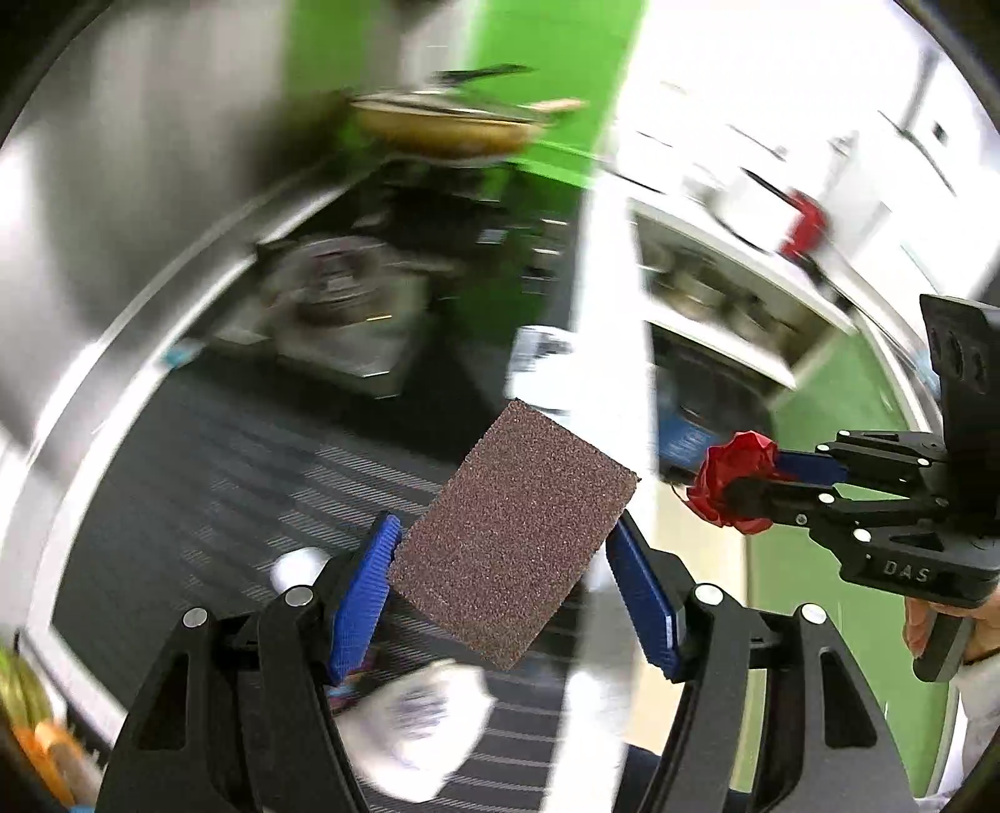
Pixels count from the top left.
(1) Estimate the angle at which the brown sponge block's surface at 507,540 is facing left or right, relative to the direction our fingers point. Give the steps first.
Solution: Normal (right, down, forward): (-0.02, -0.50, -0.86)
Fingers: (0.00, -0.22, 0.97)
Result: 2 deg left
